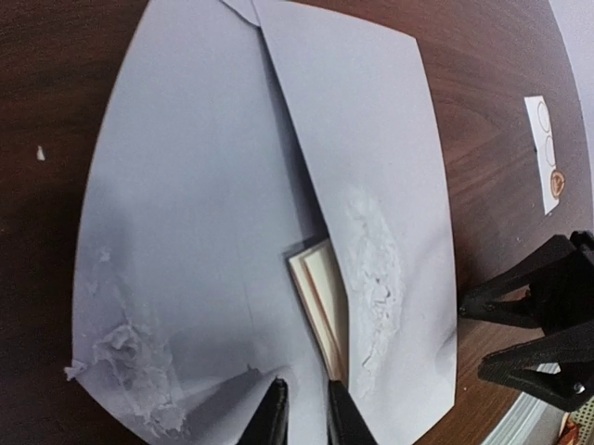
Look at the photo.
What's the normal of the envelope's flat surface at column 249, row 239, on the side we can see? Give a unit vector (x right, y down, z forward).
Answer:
[0.50, 0.00, -0.87]
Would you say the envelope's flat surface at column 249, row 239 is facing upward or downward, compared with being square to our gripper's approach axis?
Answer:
Up
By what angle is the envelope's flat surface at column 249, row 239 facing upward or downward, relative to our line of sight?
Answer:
Down by 3°
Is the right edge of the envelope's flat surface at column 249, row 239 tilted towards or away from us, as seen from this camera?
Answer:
Away
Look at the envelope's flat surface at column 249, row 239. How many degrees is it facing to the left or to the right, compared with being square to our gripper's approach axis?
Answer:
Right by 34°
